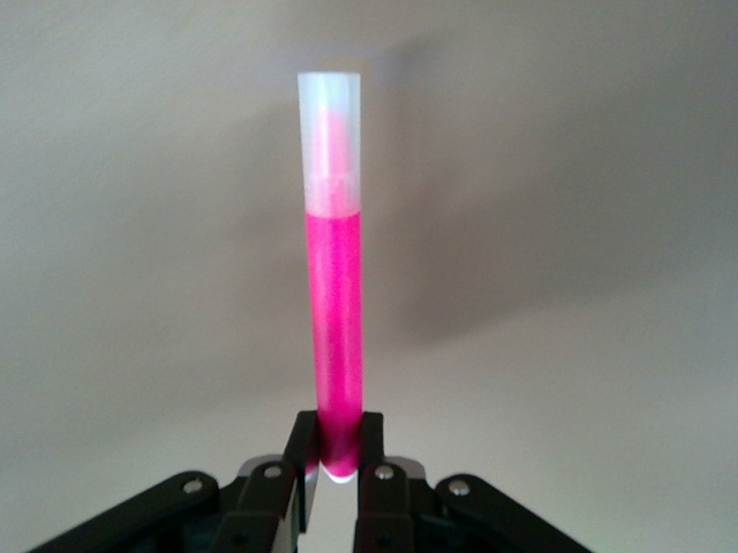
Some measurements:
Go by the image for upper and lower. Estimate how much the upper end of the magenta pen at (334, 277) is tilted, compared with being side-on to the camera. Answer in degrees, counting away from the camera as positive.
-20
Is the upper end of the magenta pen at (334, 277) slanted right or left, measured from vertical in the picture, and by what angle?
left by 2°
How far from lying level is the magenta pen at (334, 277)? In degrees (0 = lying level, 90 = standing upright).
15°
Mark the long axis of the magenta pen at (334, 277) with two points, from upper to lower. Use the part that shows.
(329, 73) and (340, 481)
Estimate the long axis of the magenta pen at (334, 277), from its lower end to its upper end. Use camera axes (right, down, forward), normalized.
(0.00, -0.96, -0.29)
